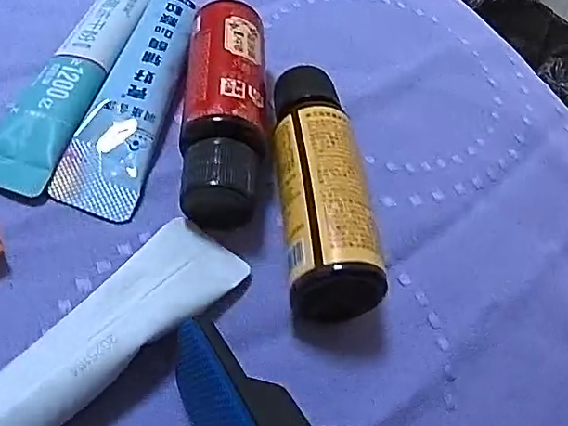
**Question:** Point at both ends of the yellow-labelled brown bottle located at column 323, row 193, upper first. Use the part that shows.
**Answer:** column 294, row 67 and column 342, row 321

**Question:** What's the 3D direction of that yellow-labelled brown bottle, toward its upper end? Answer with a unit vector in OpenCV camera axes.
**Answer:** [-0.11, -0.80, 0.58]

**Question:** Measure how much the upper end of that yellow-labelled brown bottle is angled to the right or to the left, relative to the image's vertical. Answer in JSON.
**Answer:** {"direction": "left", "degrees": 11}

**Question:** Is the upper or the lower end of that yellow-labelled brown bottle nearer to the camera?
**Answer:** The lower end

